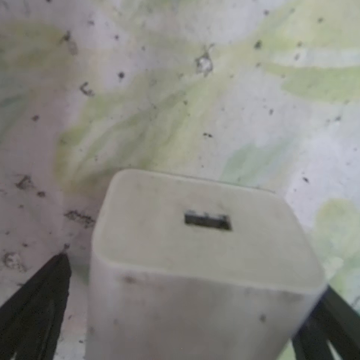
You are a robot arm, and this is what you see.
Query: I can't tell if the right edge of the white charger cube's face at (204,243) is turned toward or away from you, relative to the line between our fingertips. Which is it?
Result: Away from me.
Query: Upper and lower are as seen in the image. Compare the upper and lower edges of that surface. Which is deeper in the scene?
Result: The upper edge.
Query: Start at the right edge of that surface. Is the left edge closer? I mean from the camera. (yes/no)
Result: Yes.
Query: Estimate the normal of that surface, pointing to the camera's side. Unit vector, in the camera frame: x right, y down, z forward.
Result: (0.20, -0.74, -0.65)
